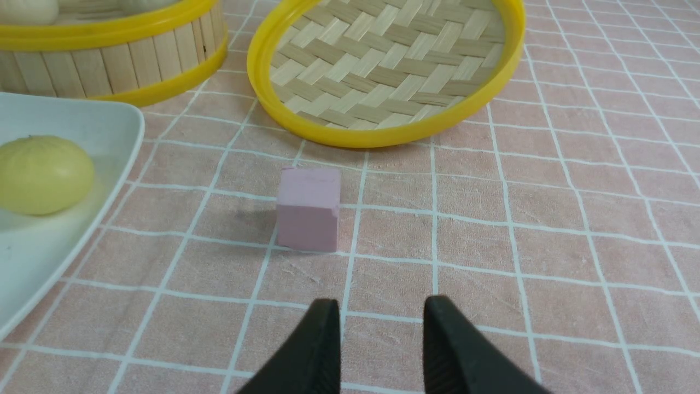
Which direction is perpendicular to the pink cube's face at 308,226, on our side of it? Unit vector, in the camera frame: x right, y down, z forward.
(-0.07, 0.67, -0.74)
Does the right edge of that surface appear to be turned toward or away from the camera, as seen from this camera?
toward
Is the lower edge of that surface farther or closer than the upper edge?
farther
